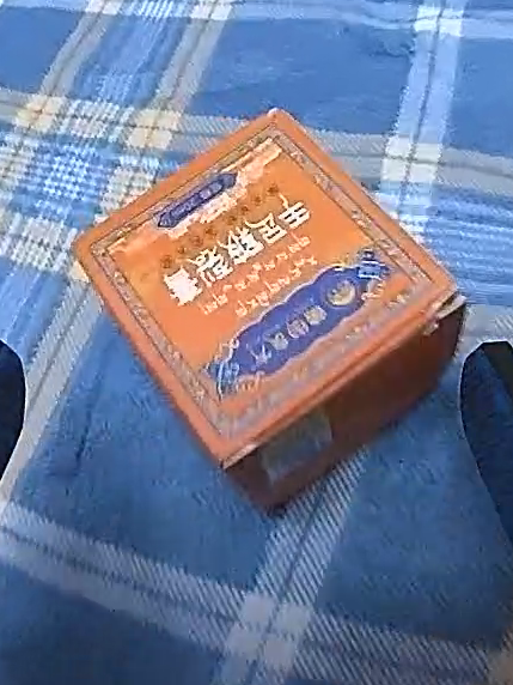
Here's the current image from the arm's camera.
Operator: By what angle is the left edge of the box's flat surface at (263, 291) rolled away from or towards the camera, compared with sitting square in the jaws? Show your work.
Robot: Normal (right, down, forward): [-0.15, -0.36, -0.92]
Line between the fingertips: [1.00, 0.00, 0.01]
Result: Away from the camera by 10°.
